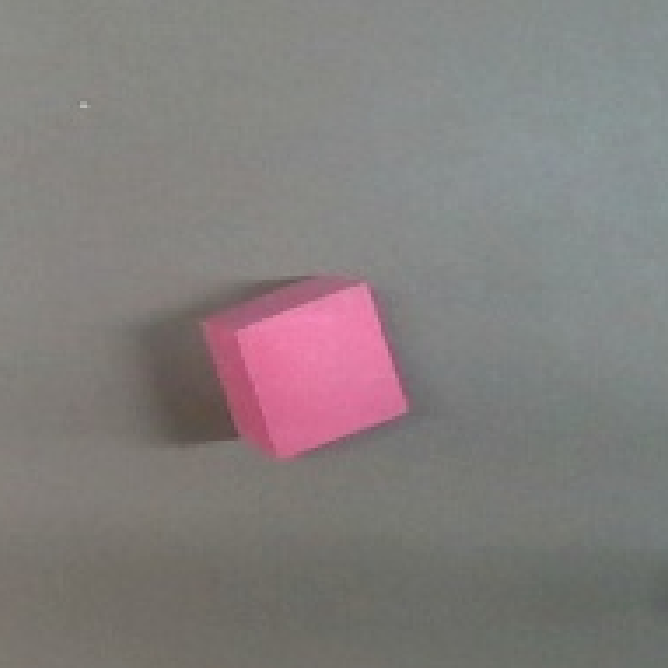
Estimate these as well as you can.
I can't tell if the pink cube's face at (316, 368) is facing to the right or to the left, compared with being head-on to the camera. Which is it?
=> right
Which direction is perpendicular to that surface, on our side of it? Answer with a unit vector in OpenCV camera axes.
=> (0.32, 0.08, -0.94)
